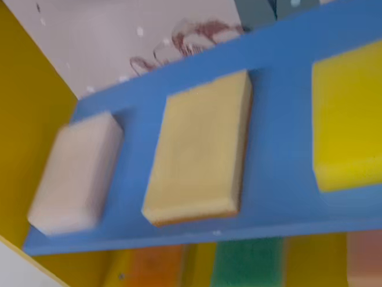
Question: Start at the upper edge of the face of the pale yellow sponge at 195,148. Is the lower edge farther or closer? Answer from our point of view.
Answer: Closer

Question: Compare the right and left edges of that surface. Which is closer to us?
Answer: The right edge

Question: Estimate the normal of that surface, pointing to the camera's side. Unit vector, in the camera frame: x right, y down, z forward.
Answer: [-0.42, -0.64, -0.64]

